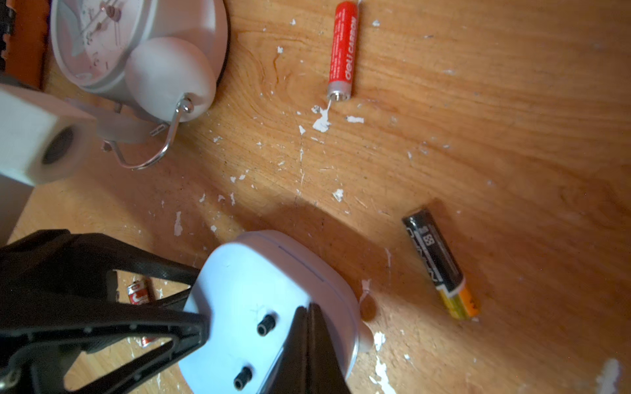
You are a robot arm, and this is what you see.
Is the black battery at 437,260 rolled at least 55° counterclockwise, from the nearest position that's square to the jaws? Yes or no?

No

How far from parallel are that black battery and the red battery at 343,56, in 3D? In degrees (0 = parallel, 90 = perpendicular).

34°

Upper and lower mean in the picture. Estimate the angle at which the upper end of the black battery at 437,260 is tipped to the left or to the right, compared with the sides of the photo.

To the left by 27°

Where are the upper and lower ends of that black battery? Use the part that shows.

413,212 and 467,319

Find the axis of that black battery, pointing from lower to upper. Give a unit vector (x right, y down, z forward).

(-0.42, -0.90, 0.14)

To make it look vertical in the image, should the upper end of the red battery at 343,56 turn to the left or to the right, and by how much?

Turn it to the left by 6°

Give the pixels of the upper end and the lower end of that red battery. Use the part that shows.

349,1 and 338,101

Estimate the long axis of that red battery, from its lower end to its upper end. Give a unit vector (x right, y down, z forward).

(0.12, -0.99, -0.06)

